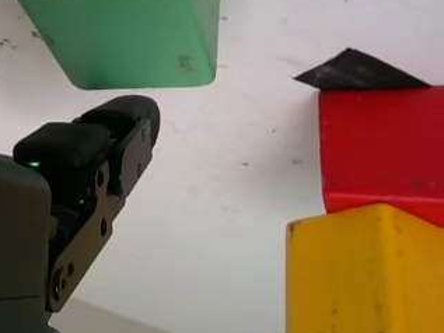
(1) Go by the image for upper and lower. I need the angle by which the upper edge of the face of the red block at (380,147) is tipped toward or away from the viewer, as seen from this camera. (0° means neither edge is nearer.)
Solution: away by 27 deg
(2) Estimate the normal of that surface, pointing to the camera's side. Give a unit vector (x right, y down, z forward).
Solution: (-0.20, -0.42, -0.88)
